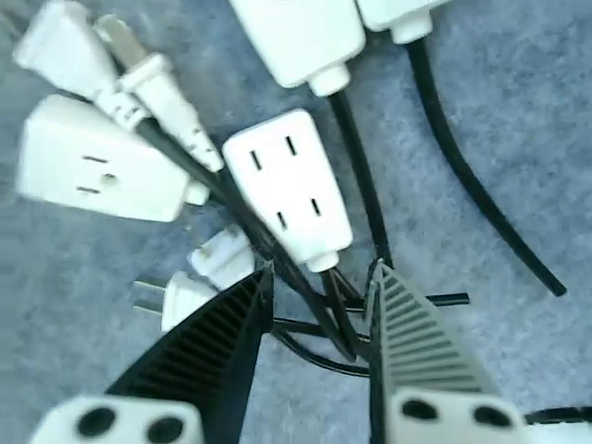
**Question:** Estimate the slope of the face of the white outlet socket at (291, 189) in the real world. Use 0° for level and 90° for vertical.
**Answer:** 7 degrees.

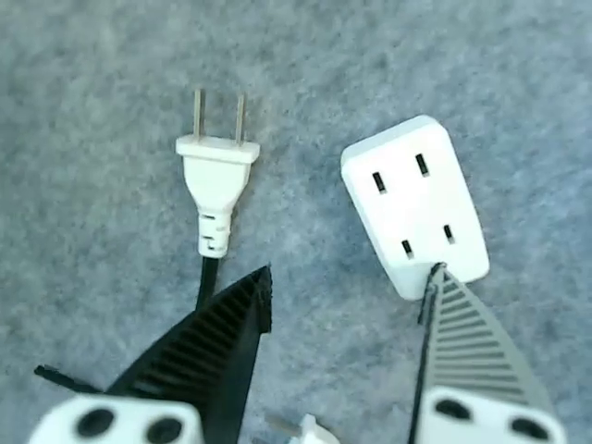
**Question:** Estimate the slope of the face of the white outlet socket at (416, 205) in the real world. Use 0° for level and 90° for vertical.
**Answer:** 3 degrees.

